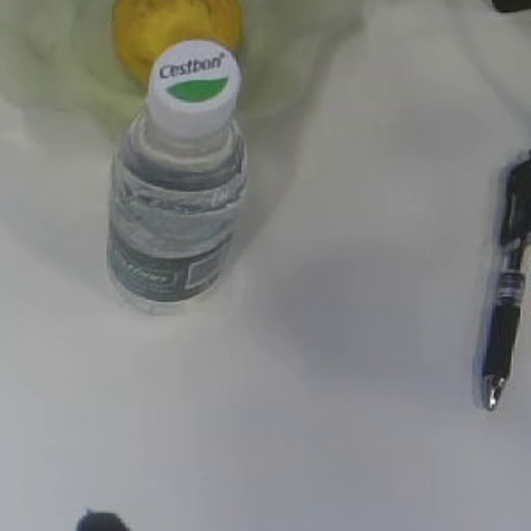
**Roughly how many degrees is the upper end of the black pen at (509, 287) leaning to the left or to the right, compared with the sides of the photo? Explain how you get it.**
Ends: upper (525, 160); lower (493, 409)
Result: 7 deg right

